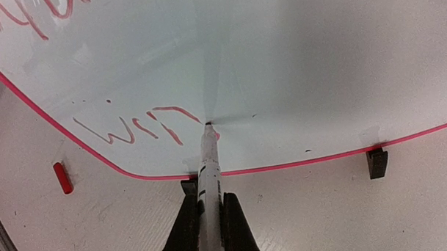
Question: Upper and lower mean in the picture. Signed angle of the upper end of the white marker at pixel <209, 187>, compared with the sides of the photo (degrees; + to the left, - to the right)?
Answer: 0

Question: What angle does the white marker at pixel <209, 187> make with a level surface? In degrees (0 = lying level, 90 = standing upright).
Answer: 44°

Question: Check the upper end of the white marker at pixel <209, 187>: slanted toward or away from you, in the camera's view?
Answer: away

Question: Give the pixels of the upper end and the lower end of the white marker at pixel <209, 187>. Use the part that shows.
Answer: <209, 123> and <210, 250>

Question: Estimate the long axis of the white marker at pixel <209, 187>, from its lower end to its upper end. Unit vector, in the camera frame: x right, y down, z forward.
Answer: (-0.05, -0.51, 0.86)

